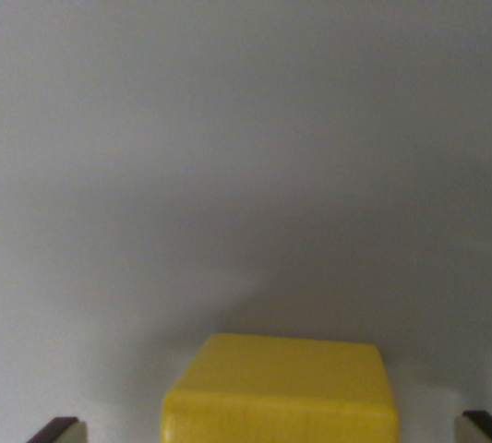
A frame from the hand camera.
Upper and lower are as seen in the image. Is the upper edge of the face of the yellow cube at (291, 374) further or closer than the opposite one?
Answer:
Further.
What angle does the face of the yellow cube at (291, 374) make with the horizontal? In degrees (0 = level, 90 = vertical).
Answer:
88°.
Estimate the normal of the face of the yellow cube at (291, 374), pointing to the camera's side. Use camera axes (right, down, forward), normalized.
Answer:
x=0.04, y=-0.99, z=-0.12
